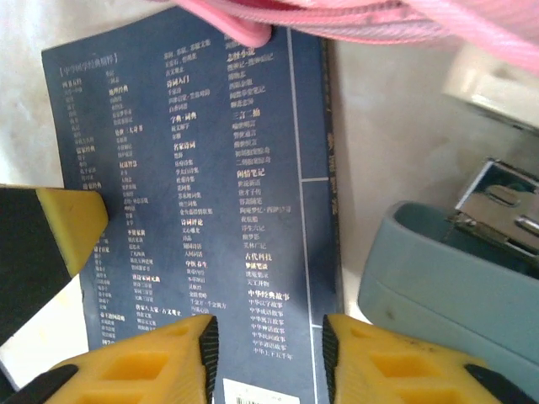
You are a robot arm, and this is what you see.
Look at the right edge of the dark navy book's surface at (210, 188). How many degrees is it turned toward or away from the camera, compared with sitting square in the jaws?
toward the camera by 25 degrees

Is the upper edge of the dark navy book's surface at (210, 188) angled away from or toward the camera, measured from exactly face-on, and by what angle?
toward the camera by 7 degrees

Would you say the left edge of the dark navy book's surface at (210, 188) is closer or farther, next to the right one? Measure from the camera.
farther

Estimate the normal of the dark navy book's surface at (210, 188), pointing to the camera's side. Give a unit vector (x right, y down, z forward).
[-0.42, 0.14, -0.90]

